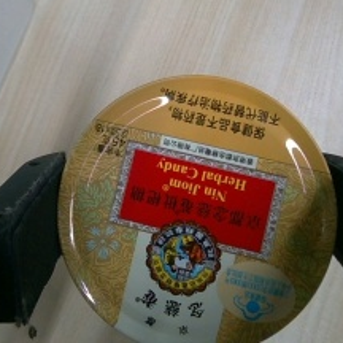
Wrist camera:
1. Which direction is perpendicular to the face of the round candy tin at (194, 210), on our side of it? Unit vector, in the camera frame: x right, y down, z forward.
[0.00, -0.01, -1.00]
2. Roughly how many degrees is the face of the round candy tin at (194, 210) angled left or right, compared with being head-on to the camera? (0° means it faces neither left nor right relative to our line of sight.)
right by 4°
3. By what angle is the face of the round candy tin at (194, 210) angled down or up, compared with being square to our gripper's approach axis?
up by 21°
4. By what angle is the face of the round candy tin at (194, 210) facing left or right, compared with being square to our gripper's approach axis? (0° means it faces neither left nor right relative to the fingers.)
left by 2°
